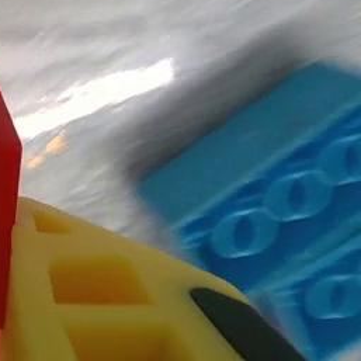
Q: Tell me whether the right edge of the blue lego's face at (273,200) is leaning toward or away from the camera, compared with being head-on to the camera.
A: away
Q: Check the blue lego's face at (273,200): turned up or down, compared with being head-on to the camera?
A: down
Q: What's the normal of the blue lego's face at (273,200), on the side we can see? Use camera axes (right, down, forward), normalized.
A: [0.51, 0.44, -0.74]
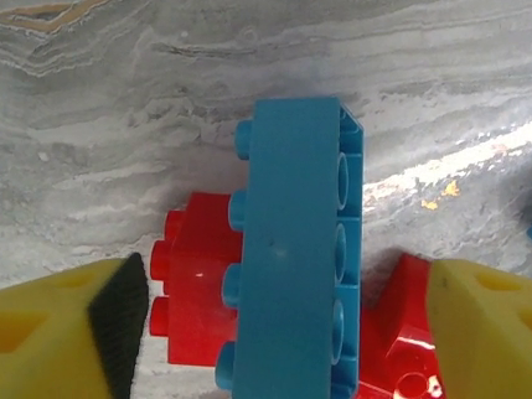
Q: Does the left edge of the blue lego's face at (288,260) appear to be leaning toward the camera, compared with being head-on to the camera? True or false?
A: false
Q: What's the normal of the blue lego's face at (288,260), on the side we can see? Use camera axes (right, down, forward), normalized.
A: [-0.31, -0.05, -0.95]
